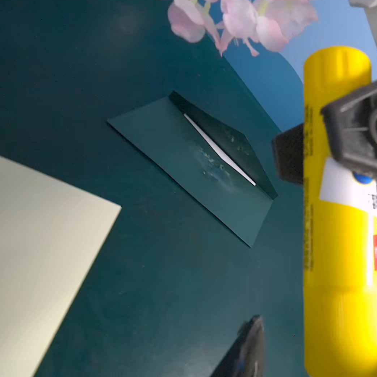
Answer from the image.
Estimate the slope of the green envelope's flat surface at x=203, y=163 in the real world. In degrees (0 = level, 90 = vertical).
0°.

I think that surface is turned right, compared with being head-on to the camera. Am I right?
Yes.

